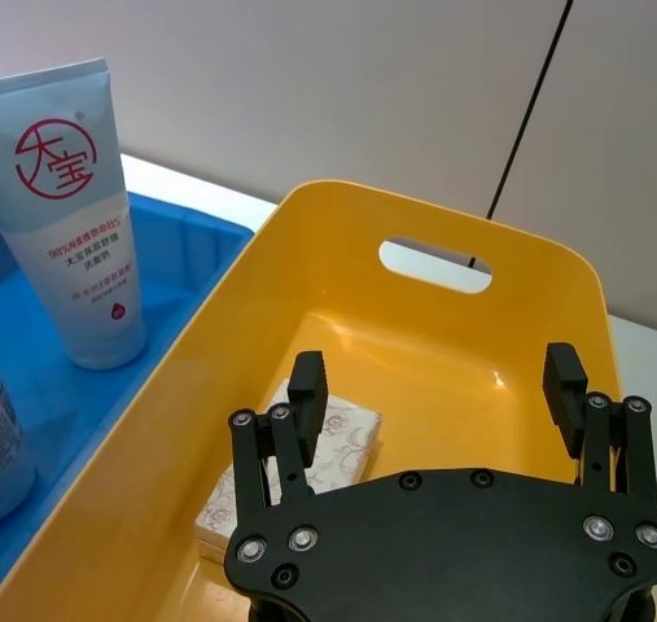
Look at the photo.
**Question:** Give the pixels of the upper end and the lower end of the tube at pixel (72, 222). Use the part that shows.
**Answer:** (34, 53) and (104, 369)

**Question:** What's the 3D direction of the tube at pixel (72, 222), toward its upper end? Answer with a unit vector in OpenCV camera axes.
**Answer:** x=0.13, y=-0.74, z=-0.66

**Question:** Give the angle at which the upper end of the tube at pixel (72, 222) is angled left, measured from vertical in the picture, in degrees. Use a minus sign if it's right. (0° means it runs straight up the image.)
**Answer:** 12

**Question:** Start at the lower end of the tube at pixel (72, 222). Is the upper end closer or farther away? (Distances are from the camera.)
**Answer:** closer

